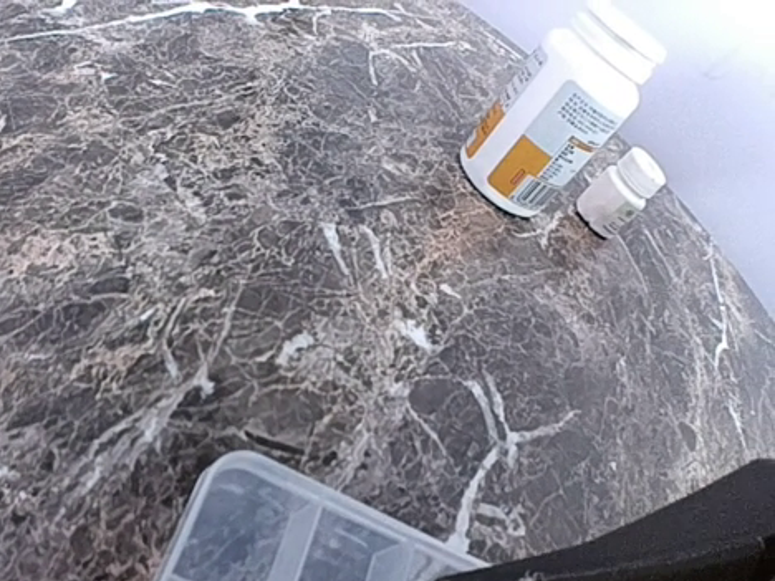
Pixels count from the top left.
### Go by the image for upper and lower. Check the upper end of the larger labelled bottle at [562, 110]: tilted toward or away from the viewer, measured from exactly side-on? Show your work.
Ends: upper [631, 19]; lower [491, 200]
Axis, lower to upper (right, down, forward): (0.49, -0.63, -0.61)
Result: Toward the viewer

